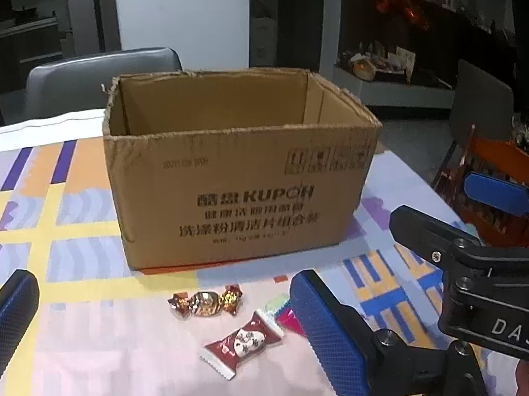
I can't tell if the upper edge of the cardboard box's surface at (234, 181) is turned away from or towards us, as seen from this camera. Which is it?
towards us

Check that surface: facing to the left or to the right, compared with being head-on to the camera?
to the right

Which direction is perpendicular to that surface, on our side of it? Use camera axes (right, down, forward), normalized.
x=0.29, y=0.65, z=-0.71

